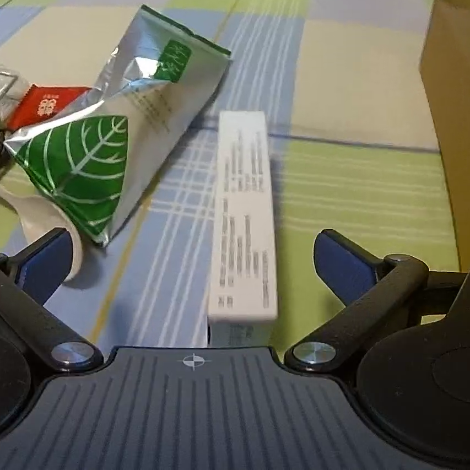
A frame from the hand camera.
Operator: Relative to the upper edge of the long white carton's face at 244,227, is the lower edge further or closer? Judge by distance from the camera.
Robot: closer
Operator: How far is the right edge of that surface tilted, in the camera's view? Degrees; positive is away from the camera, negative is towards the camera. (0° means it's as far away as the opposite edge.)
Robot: 2
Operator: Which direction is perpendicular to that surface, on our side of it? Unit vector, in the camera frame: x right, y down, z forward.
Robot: x=0.02, y=-0.59, z=-0.81
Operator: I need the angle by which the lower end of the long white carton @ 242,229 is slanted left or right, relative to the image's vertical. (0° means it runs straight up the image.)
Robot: 1 deg left
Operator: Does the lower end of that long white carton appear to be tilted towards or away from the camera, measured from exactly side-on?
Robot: towards the camera
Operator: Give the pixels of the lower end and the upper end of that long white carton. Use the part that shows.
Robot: 238,346 and 243,110
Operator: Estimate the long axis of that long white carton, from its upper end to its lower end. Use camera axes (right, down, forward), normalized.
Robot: x=-0.03, y=0.81, z=-0.59
